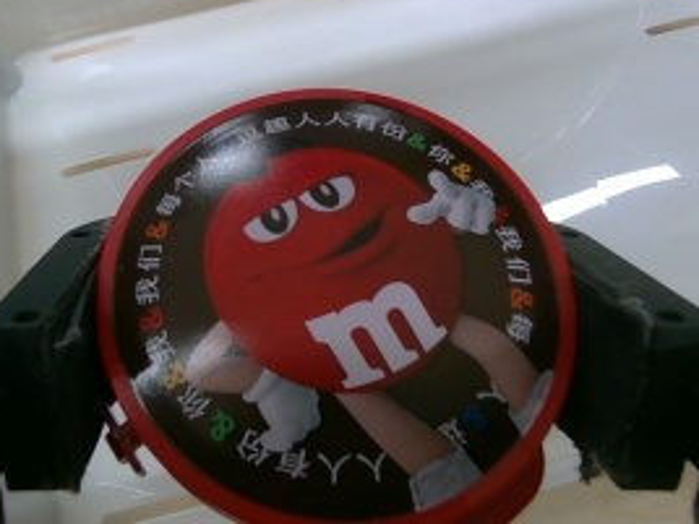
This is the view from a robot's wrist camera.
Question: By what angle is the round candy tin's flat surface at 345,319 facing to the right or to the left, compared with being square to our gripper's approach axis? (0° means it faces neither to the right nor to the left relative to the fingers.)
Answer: 0 degrees.

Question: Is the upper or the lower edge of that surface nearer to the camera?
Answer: Lower.

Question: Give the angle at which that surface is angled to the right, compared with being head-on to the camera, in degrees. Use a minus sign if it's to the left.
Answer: 7

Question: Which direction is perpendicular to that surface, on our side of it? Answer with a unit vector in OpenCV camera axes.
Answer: x=0.12, y=-0.37, z=-0.92

